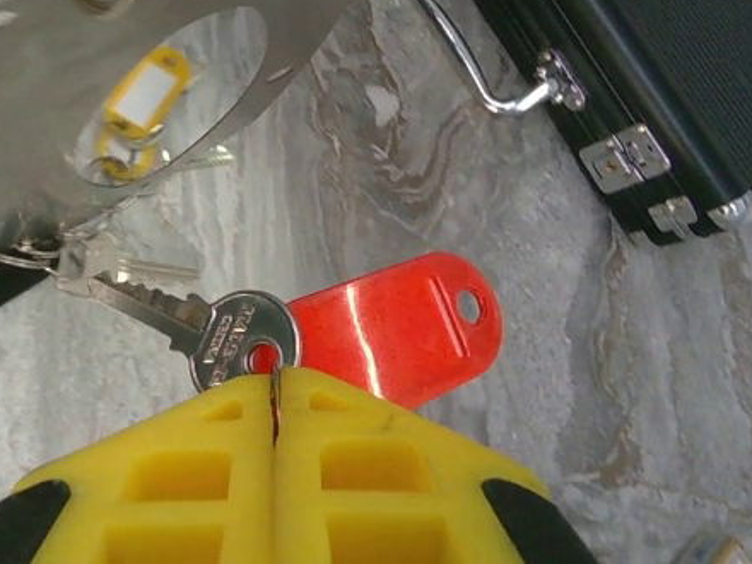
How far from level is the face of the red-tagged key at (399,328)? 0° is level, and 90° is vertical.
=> 1°
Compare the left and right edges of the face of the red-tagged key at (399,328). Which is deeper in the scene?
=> the right edge
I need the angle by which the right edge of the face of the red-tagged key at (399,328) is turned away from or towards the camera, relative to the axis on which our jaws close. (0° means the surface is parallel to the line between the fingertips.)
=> 22° away from the camera
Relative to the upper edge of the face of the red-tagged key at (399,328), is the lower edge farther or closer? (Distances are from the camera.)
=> closer
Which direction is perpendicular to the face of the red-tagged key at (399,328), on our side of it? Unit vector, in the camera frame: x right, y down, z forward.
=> (0.50, -0.19, -0.85)
